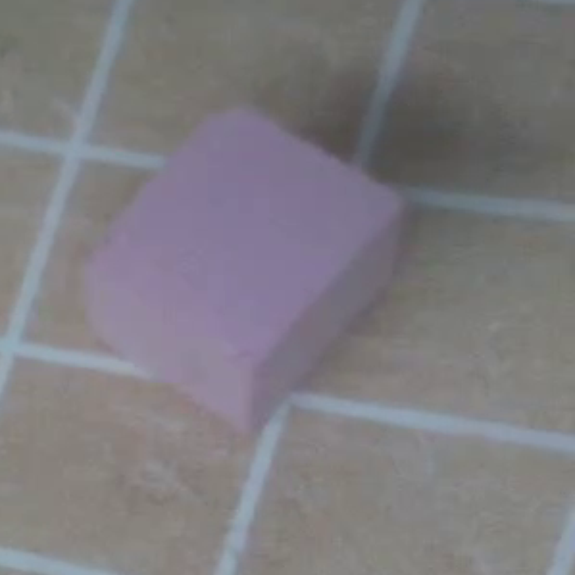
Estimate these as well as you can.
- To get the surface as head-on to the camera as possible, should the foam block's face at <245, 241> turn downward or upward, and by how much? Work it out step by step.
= Normal (right, down, forward): x=0.00, y=-0.38, z=-0.93
Result: turn it down by 23°
